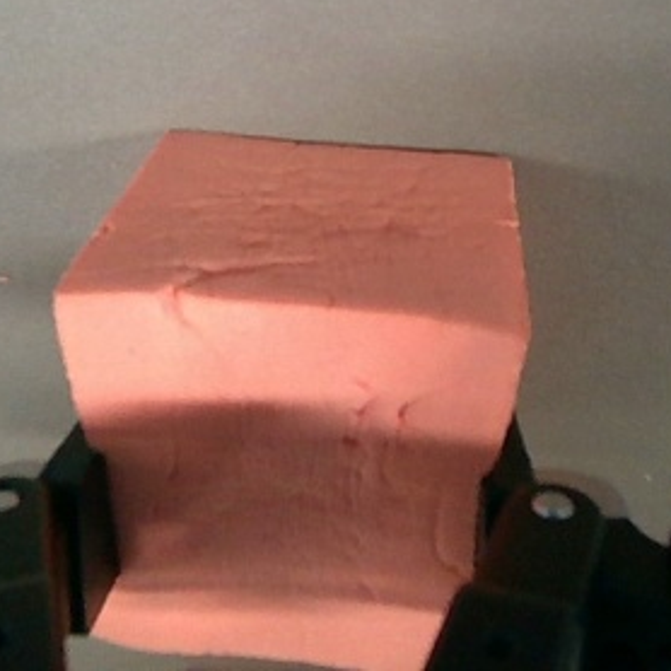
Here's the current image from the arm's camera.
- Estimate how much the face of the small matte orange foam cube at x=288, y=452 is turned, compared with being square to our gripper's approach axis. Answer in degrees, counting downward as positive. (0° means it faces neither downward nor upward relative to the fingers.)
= 16
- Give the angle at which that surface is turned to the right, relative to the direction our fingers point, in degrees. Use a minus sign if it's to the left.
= -3
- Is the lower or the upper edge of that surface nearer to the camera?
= upper
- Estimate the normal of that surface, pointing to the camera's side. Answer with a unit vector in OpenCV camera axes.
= x=-0.07, y=0.57, z=-0.82
